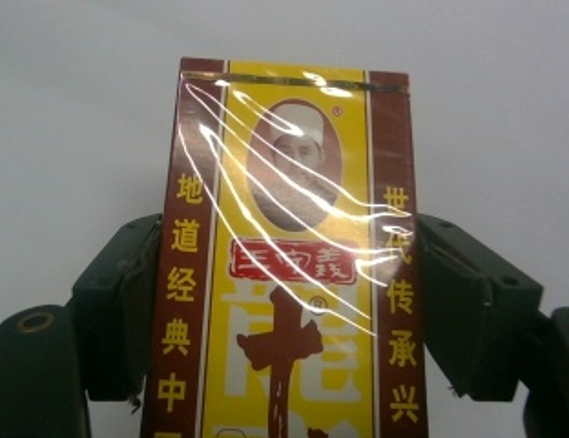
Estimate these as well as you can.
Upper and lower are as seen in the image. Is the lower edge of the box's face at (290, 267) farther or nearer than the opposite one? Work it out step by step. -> Normal (right, down, forward): [0.10, -0.28, -0.95]
Result: nearer
